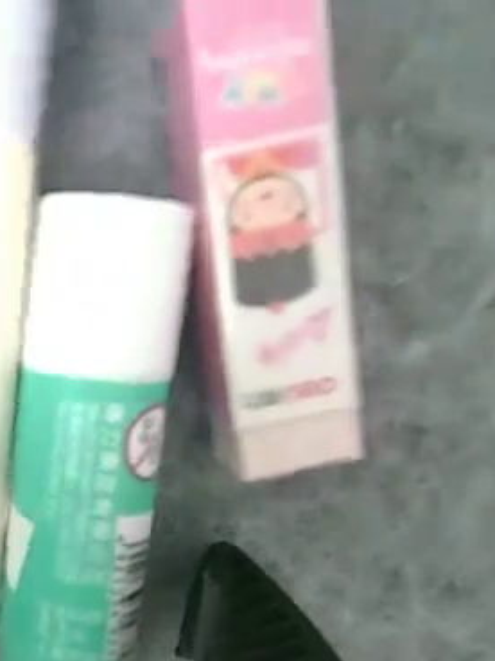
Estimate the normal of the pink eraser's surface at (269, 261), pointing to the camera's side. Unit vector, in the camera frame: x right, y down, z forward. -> [0.23, 0.07, -0.97]
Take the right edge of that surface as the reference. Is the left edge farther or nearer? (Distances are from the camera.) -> nearer
